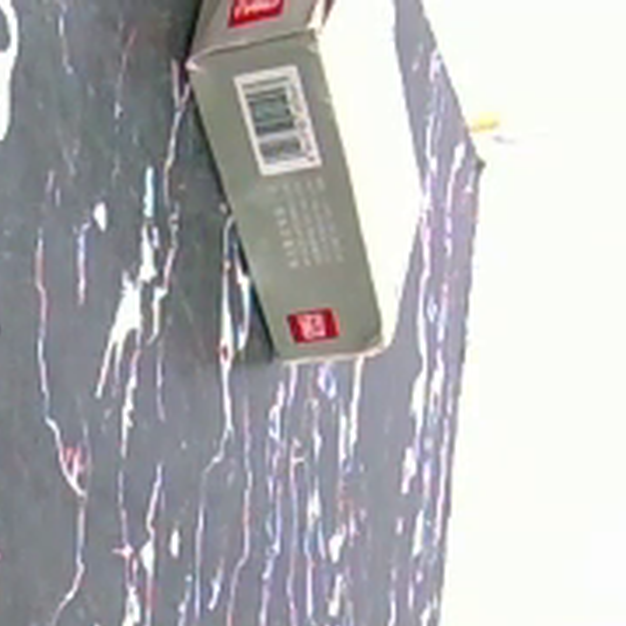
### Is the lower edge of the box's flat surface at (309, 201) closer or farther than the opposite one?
Farther.

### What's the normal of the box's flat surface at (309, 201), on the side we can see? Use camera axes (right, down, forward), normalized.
x=-0.10, y=0.74, z=-0.66

